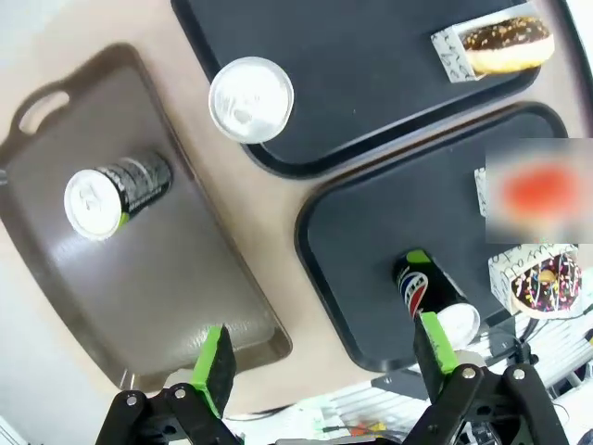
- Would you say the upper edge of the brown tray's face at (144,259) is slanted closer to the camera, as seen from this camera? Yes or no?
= Yes.
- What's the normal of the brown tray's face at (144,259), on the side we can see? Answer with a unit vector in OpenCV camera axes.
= [-0.01, 0.35, -0.94]
